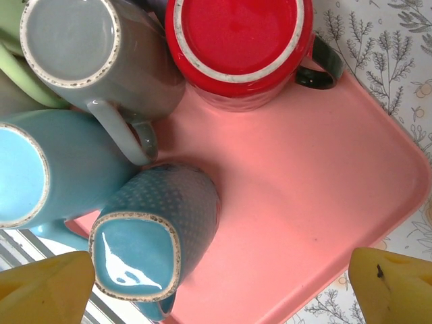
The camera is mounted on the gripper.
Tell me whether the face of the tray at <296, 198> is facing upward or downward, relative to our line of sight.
Downward.
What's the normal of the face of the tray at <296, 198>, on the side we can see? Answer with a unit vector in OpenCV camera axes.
[-0.07, 0.10, -0.99]
